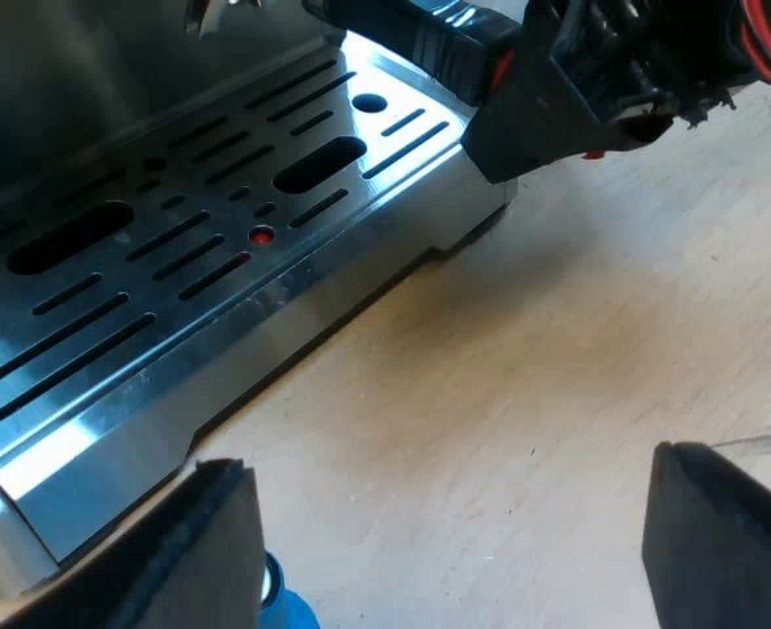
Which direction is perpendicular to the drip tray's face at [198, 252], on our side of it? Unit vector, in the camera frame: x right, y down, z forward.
x=0.08, y=-0.67, z=-0.74
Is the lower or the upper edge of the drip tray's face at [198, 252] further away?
The upper edge
